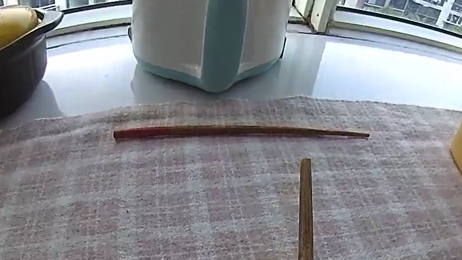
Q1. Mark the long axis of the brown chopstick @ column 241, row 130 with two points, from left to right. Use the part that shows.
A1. column 113, row 135 and column 369, row 135

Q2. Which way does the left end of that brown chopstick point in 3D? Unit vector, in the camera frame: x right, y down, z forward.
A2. [-0.99, -0.01, -0.10]

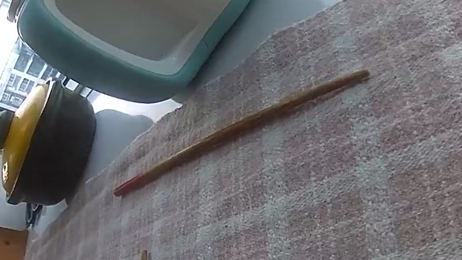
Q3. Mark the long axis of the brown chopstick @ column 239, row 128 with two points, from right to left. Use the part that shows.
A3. column 368, row 71 and column 115, row 196

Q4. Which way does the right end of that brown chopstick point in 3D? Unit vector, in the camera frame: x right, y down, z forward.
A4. [0.70, -0.36, -0.61]

